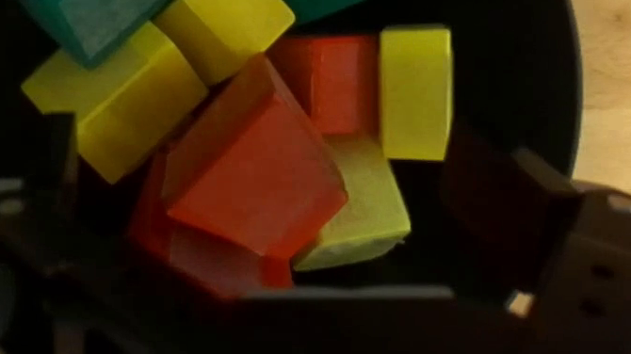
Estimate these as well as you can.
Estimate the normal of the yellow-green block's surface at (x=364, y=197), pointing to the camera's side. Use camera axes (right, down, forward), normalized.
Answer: (0.21, -0.08, -0.97)
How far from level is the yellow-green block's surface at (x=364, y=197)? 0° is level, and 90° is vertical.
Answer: 19°
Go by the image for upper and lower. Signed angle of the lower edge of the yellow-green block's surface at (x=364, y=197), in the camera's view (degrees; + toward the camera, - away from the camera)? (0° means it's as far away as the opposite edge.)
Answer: 3
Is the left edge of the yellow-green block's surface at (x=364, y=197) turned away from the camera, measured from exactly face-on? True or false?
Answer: False
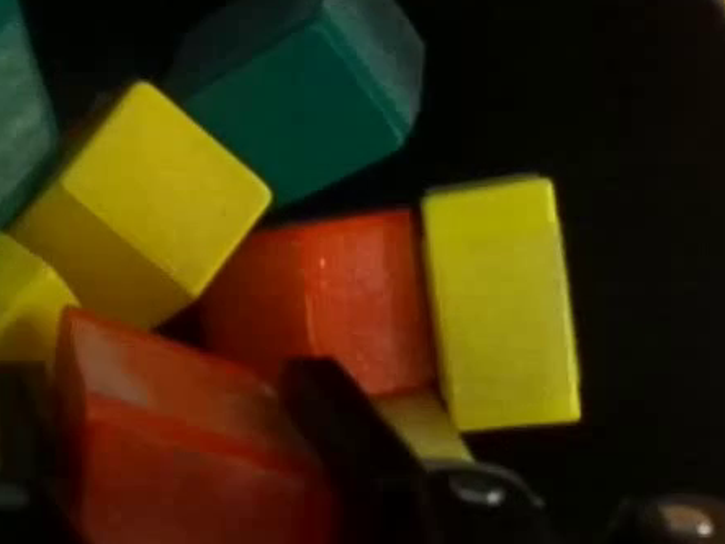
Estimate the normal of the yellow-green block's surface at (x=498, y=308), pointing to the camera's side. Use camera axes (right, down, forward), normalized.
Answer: (0.01, 0.09, -1.00)
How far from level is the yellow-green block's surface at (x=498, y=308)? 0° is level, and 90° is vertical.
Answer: 27°
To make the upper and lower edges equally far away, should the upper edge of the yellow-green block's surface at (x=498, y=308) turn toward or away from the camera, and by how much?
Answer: Turn it 7° away from the camera
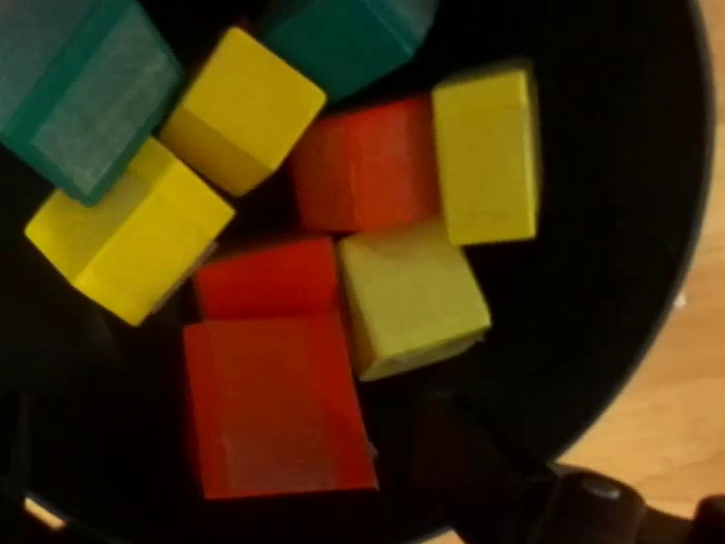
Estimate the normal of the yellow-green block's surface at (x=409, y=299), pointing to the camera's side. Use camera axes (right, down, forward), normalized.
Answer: (0.06, -0.11, -0.99)
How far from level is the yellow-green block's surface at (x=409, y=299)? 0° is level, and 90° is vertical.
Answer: 24°
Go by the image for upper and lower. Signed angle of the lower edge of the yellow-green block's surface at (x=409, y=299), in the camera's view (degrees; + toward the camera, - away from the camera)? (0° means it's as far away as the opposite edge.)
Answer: 4
